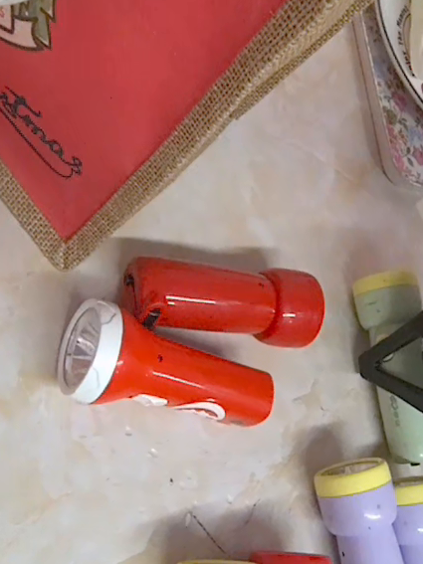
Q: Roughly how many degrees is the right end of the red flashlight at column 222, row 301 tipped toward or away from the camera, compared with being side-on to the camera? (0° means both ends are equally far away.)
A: Away by 32°.
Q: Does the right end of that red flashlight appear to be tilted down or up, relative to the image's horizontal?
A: Down.
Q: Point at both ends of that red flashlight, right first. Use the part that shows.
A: column 324, row 316 and column 122, row 286
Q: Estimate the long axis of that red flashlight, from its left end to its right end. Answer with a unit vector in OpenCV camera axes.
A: x=0.85, y=0.13, z=0.50
